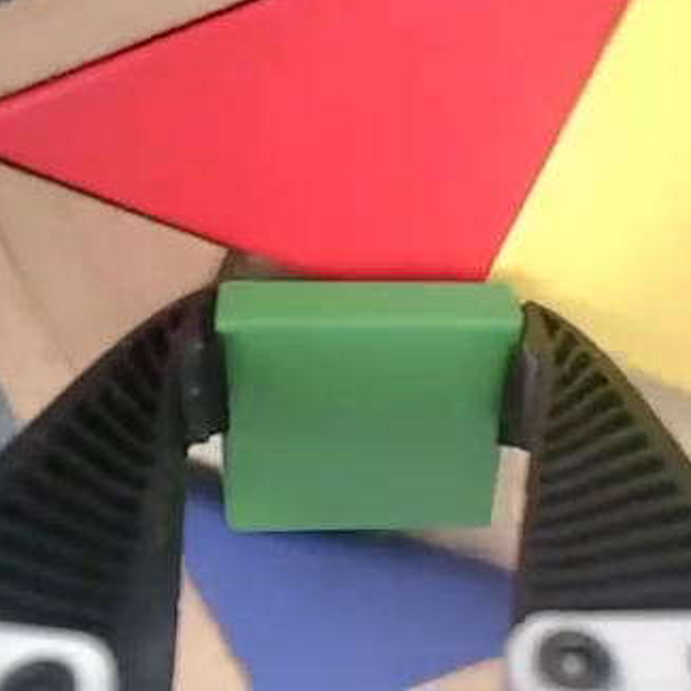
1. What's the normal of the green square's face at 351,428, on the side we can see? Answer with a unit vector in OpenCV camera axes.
[0.02, 0.56, -0.83]
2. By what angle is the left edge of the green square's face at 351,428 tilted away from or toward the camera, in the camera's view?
2° toward
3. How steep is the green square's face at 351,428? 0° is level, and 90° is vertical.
9°
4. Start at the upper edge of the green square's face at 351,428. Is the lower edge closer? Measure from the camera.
No
